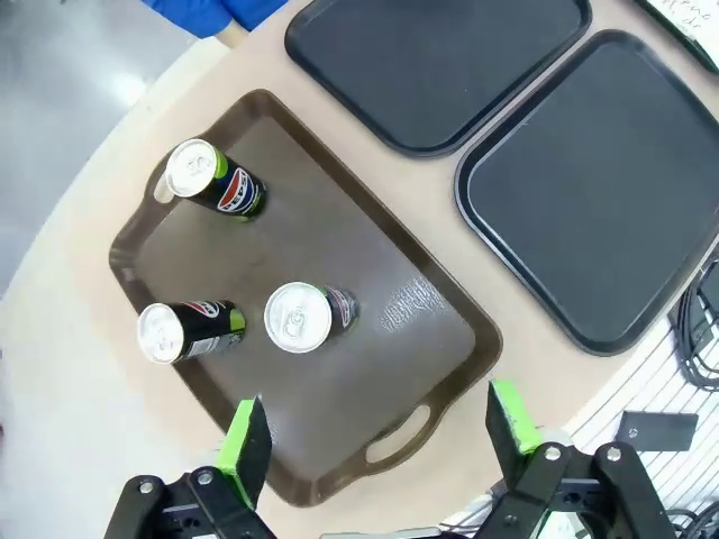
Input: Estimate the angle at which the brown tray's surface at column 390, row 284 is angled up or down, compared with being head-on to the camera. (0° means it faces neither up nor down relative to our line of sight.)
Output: Up by 1°.
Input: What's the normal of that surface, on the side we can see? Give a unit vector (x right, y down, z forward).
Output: [-0.16, -0.06, -0.99]
